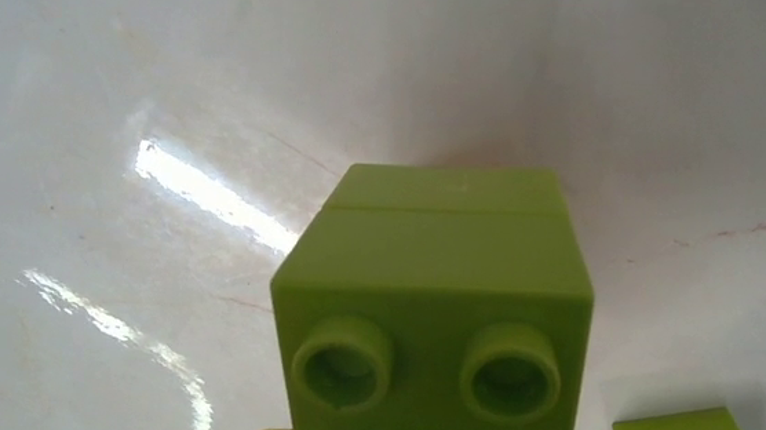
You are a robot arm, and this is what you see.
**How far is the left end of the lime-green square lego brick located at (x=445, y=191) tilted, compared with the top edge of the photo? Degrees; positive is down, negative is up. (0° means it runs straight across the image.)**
-1

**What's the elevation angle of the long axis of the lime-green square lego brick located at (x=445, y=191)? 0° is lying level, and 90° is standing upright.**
3 degrees

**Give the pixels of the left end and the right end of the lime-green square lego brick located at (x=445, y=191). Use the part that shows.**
(x=325, y=190) and (x=566, y=193)

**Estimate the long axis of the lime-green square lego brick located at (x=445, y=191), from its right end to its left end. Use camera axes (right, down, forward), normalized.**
(-0.99, -0.01, 0.11)

